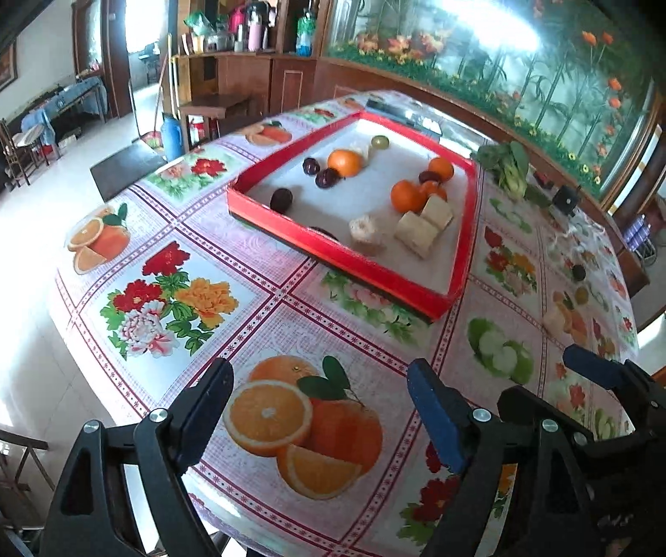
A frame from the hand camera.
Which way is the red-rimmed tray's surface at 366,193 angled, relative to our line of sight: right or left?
Right
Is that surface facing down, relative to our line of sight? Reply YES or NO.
NO
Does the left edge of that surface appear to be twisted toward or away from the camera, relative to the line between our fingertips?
Toward the camera
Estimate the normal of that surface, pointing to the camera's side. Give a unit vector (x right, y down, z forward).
x=0.20, y=-0.57, z=-0.80
